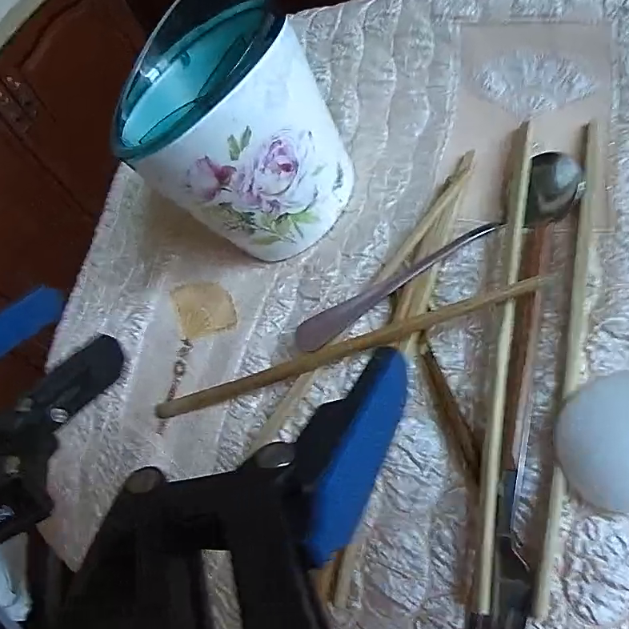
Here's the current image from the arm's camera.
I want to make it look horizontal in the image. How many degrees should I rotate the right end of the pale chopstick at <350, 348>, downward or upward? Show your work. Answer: Ends: right <546, 276>; left <155, 413>
Result: turn it down by 19°
